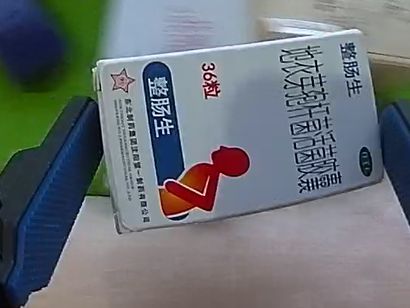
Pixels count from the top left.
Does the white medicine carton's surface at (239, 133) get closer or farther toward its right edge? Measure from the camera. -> farther
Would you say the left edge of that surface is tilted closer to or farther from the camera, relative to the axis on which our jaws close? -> closer
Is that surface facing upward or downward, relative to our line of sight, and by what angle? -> down by 3 degrees
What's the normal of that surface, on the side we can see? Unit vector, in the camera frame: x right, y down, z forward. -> x=0.15, y=0.09, z=-0.98
